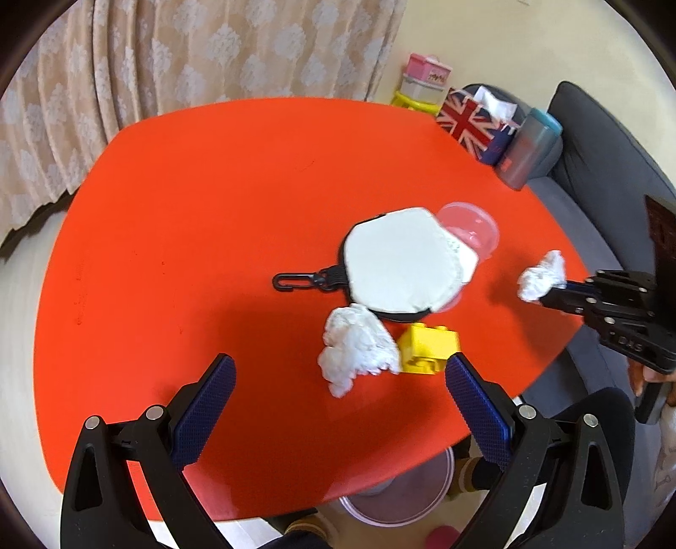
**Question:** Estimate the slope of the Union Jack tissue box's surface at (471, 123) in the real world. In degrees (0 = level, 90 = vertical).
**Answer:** 89 deg

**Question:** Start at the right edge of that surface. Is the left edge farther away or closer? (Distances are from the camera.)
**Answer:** Farther away

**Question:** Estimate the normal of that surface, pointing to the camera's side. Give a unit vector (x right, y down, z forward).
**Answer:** x=-0.94, y=0.14, z=-0.30

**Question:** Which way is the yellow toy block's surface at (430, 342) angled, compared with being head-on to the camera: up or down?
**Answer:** Up

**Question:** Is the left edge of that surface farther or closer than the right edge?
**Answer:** Closer

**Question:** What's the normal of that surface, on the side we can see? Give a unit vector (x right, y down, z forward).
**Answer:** x=0.20, y=-0.56, z=-0.80

